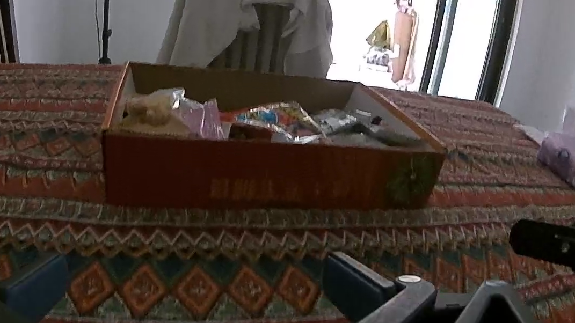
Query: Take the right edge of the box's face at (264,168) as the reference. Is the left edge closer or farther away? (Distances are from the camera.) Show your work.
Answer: Normal (right, down, forward): [0.26, 0.52, -0.81]
Result: closer
